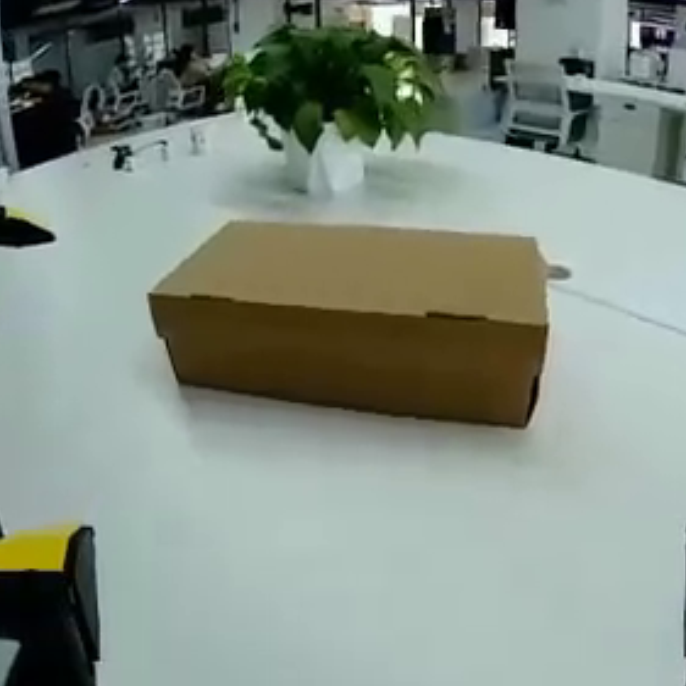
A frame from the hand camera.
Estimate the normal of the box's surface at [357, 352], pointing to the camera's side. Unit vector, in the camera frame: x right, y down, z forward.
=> (-0.27, 0.57, -0.78)
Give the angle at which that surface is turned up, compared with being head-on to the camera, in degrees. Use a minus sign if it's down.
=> -37
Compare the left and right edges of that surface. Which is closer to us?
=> The right edge
